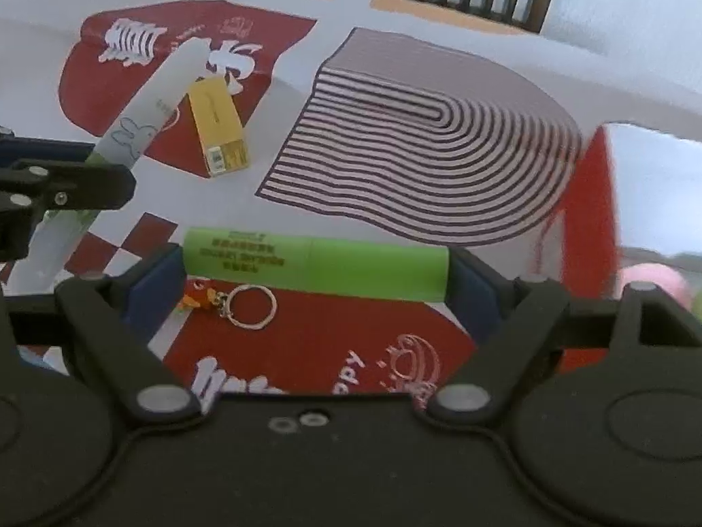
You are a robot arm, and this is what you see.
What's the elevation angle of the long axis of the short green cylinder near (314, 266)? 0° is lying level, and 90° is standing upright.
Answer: 1 degree
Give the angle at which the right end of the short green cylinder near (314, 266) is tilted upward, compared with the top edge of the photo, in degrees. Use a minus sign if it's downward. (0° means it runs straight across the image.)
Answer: -8
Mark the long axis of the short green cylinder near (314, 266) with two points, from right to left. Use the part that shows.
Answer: (447, 281) and (182, 245)
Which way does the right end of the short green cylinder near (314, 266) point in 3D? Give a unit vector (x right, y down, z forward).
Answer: (0.99, 0.13, -0.04)
